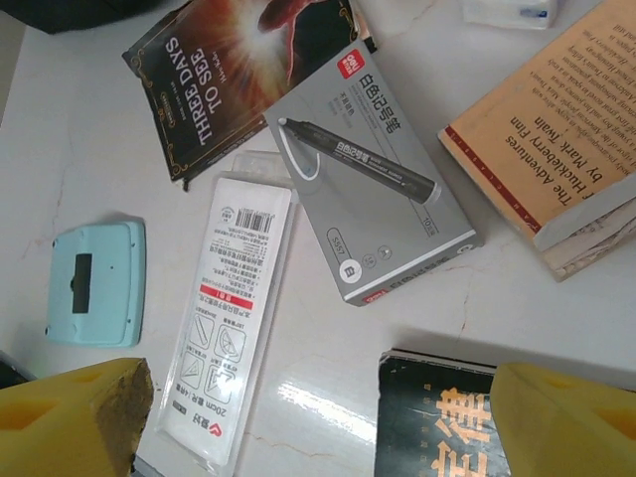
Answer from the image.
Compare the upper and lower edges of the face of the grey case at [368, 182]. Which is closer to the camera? Lower
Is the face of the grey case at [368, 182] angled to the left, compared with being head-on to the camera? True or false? True
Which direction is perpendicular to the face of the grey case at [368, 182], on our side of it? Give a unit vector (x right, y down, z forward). [-0.47, -0.12, -0.88]
